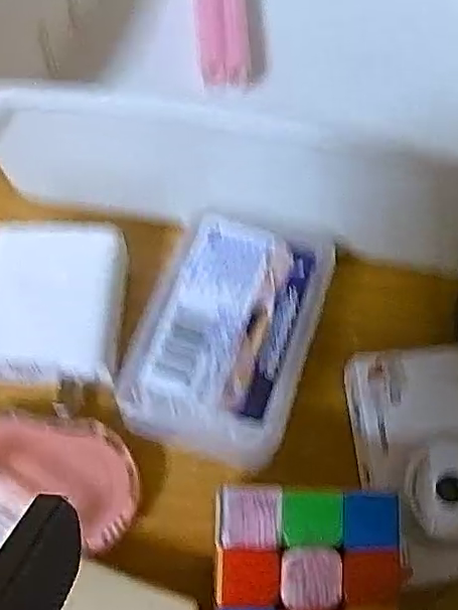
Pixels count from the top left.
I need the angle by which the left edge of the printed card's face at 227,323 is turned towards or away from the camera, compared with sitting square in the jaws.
6° towards
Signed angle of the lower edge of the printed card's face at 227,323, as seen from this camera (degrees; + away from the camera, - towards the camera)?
-22
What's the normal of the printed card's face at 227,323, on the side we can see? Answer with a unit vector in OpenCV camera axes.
x=0.05, y=-0.40, z=-0.92
